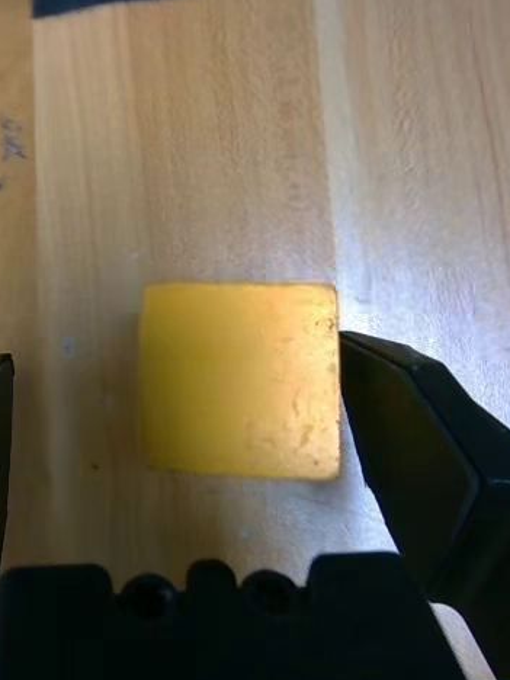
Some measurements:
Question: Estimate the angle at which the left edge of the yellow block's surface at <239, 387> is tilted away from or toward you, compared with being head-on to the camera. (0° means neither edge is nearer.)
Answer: Toward by 1 deg

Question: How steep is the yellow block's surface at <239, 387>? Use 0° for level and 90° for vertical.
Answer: 2 deg

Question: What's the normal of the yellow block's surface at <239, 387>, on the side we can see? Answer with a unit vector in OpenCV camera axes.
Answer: [0.04, -0.10, -0.99]

